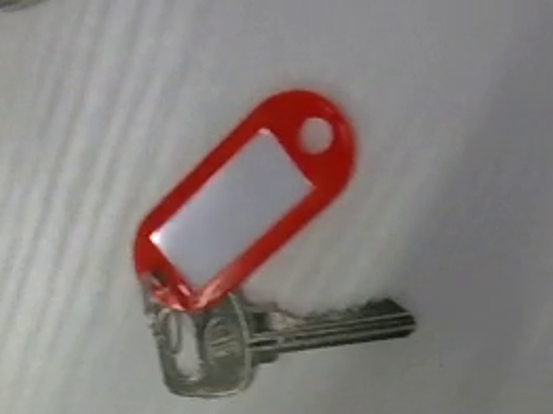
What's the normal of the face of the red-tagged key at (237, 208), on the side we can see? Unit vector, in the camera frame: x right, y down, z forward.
[-0.13, 0.07, -0.99]
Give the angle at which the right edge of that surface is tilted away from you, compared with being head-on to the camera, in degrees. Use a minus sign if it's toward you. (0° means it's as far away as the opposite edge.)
-10
